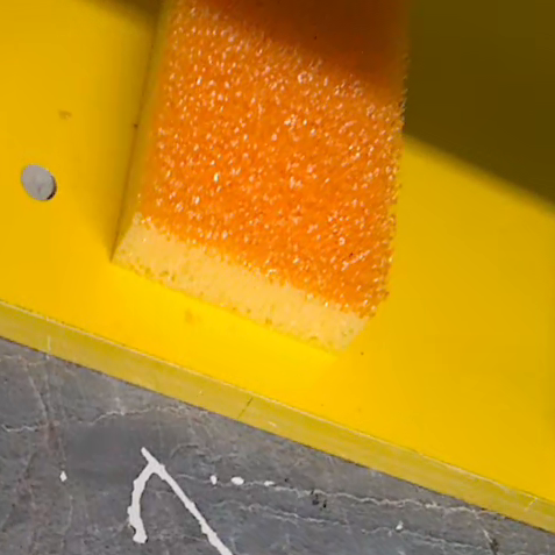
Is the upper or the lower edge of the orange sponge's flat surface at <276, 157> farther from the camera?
Upper.
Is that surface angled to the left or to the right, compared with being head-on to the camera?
Right.
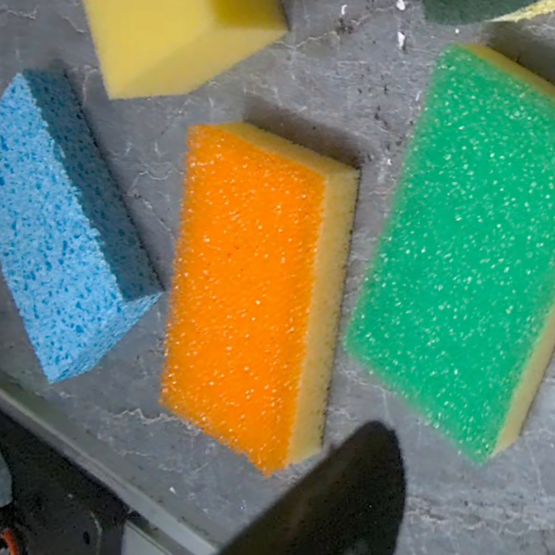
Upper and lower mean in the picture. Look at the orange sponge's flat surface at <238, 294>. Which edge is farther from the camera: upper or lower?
Lower.
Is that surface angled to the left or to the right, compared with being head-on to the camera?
Left.
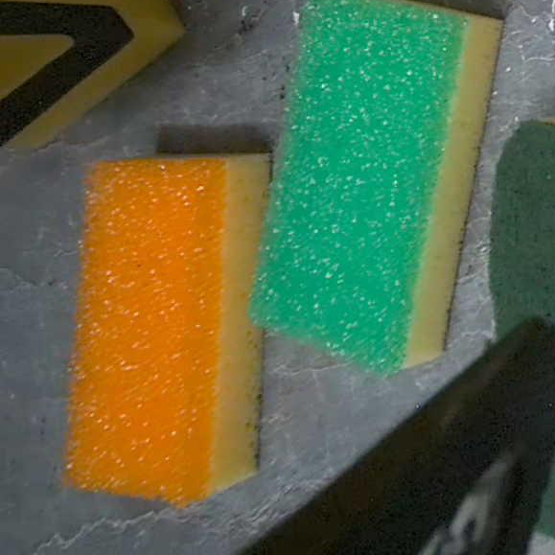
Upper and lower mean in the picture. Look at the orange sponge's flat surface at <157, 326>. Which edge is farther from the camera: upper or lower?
Lower.
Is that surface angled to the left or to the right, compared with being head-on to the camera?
Left.
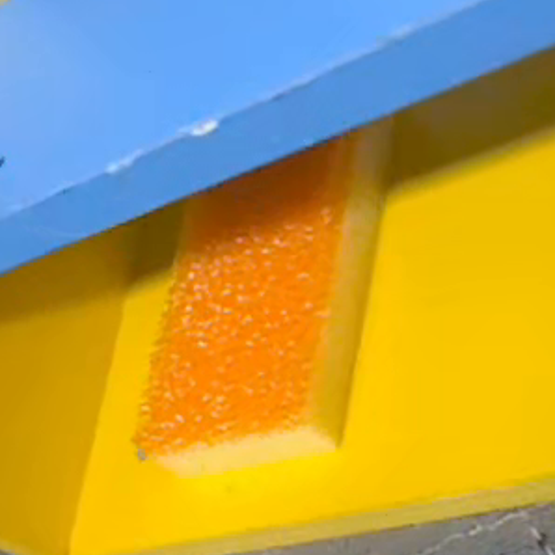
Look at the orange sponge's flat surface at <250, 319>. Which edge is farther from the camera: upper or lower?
Upper.
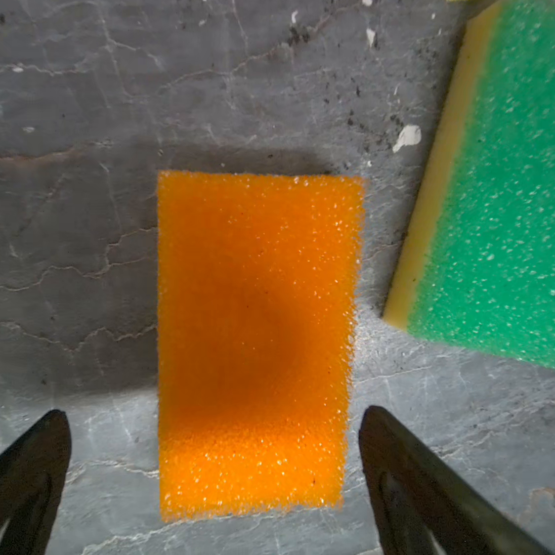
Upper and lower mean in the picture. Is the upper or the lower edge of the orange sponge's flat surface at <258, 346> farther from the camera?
Lower.
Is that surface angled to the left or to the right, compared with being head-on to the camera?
Right.
